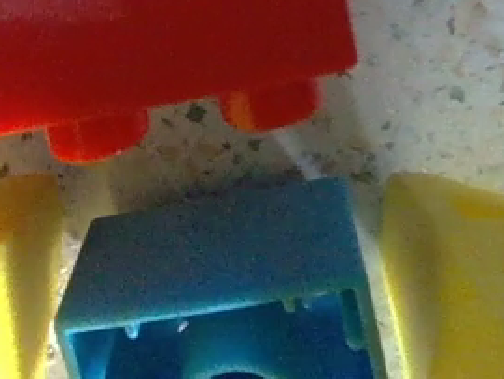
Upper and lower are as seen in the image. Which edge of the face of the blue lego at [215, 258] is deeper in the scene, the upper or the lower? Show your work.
Normal (right, down, forward): (-0.20, -0.86, -0.46)
Result: The upper edge.
